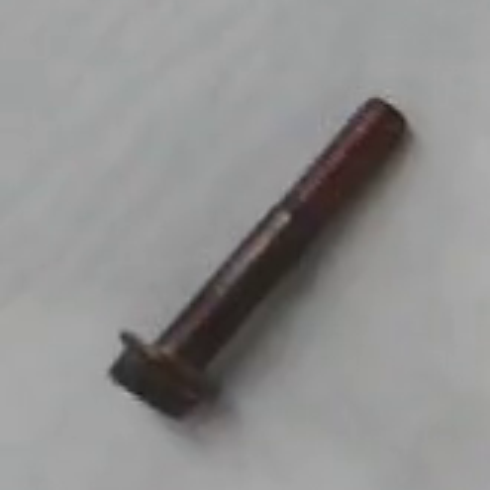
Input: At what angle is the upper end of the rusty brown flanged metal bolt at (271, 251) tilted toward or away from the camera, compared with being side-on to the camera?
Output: 5° away
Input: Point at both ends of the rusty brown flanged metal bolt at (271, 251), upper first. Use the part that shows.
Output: (394, 110) and (142, 400)
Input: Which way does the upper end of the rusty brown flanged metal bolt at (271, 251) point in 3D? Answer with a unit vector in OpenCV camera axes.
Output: [0.62, -0.78, 0.07]
